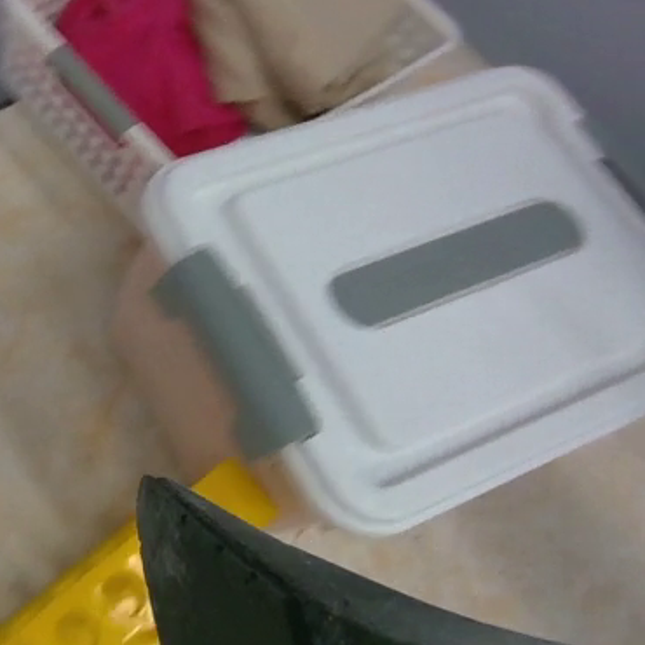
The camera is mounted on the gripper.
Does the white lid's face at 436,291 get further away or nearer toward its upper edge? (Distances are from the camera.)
Further away

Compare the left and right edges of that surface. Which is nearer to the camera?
Left

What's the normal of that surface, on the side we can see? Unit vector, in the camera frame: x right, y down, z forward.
[0.52, -0.45, -0.73]

